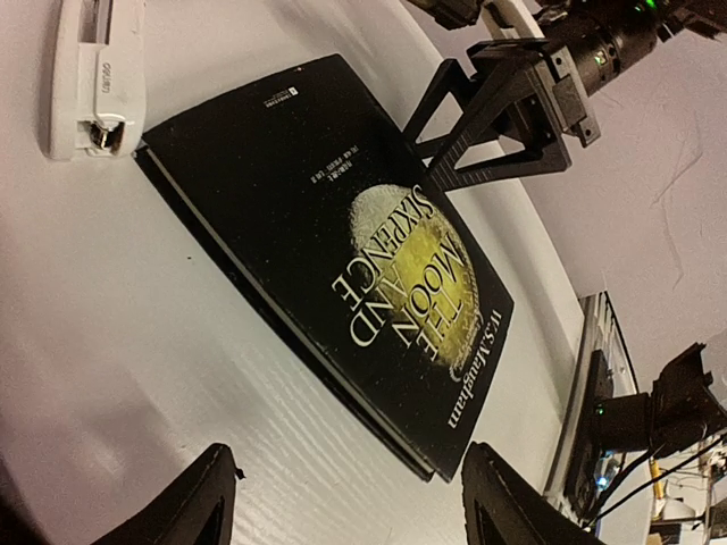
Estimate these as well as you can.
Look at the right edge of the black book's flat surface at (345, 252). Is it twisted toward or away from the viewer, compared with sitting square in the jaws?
away
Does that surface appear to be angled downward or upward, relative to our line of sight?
up
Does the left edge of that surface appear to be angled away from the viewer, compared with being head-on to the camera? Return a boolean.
false
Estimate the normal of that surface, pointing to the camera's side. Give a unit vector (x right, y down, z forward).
[0.62, -0.29, -0.73]
